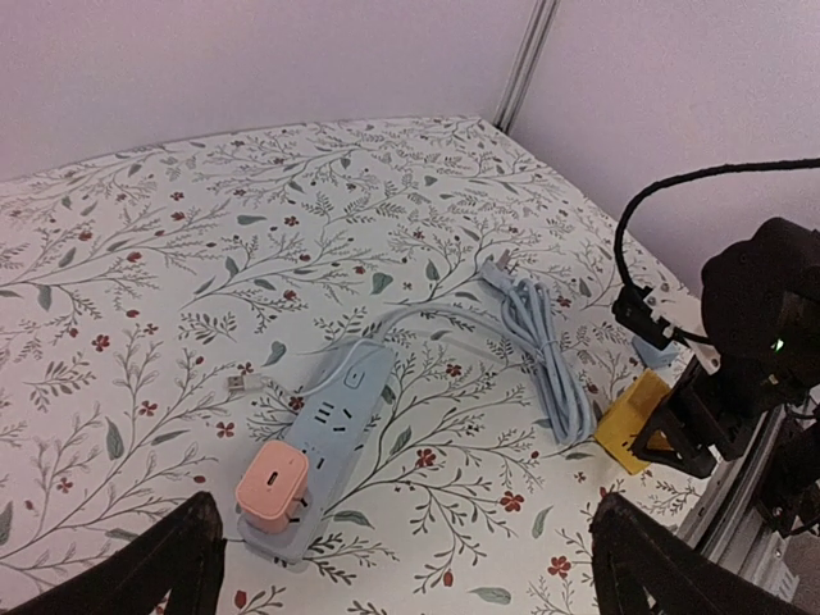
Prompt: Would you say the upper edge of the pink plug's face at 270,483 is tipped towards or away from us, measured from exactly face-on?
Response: away

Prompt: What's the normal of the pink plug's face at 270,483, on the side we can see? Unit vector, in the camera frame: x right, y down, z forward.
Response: x=0.23, y=-0.65, z=-0.72

